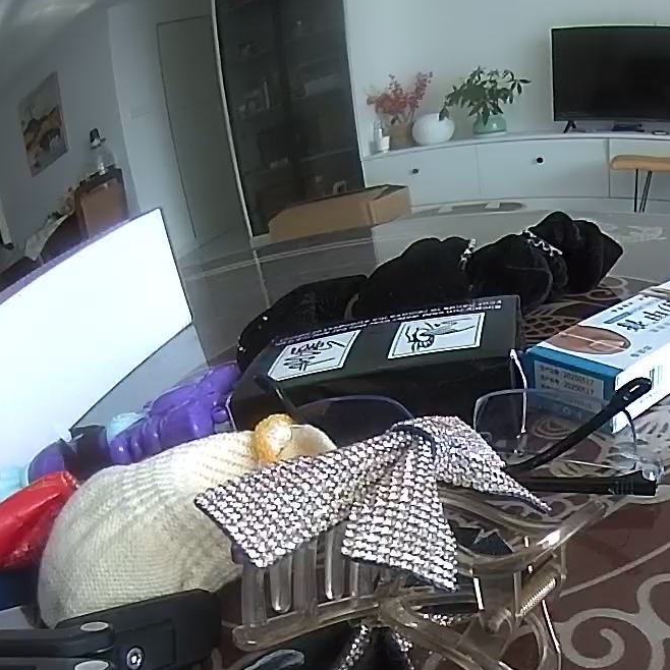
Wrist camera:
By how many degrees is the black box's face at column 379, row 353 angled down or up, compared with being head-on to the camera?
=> 64° up
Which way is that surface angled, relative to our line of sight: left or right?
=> left
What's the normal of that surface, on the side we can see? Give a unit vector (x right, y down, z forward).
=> (-0.26, -0.89, -0.38)
